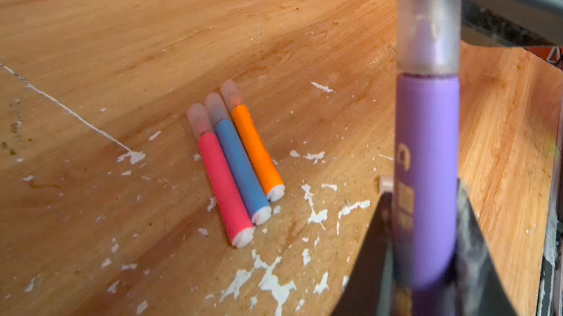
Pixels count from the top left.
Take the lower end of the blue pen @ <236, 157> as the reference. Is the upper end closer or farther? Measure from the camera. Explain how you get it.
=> Ends: upper <210, 93>; lower <264, 222>
Axis, lower to upper (right, down, forward): (-0.44, -0.75, 0.49)
Result: Farther.
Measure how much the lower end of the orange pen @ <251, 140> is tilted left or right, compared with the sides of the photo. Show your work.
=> Ends: lower <278, 199>; upper <225, 81>
Result: Right by 24°.
